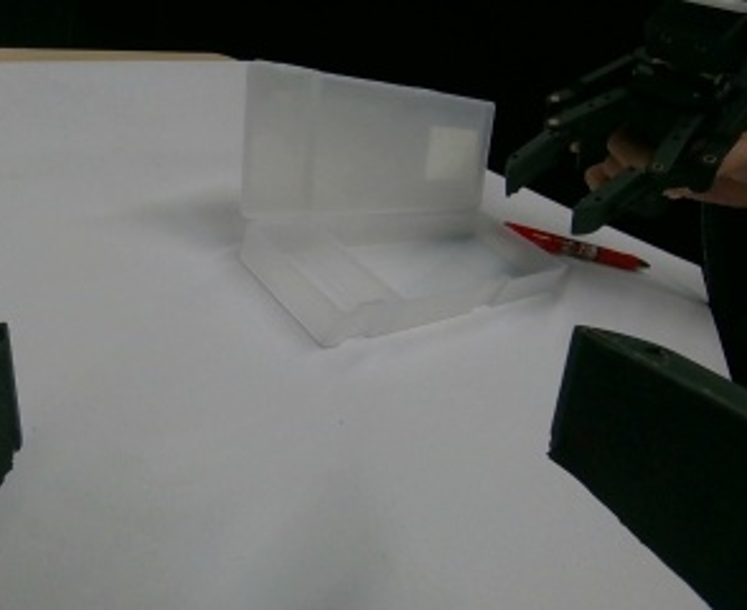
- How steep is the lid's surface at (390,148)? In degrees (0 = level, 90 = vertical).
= 70°
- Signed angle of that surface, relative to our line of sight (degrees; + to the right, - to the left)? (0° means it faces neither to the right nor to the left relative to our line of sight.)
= 49
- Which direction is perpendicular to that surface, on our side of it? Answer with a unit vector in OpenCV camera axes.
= [0.73, 0.29, -0.62]
